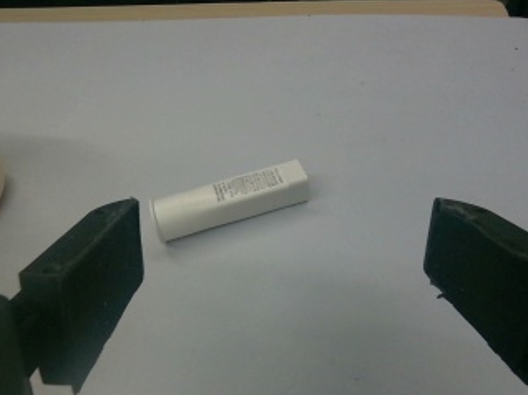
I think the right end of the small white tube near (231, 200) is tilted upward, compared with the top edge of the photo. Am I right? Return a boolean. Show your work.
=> Ends: right (307, 179); left (154, 221)
Result: True
